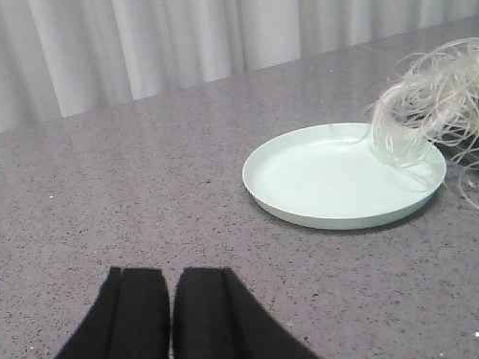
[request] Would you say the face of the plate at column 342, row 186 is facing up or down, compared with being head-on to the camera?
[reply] Up
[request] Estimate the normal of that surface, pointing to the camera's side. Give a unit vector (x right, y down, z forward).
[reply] x=-0.13, y=-0.85, z=-0.51
